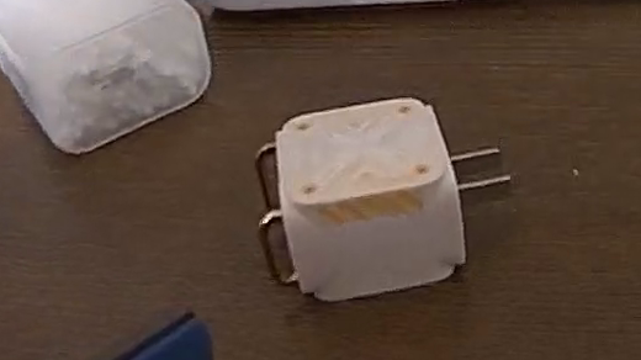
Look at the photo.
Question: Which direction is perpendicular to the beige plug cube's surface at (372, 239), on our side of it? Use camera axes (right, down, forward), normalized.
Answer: x=0.08, y=0.57, z=-0.82

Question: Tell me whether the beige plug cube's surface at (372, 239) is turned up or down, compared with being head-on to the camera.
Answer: Down.

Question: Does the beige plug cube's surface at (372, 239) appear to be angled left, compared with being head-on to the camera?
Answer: No.

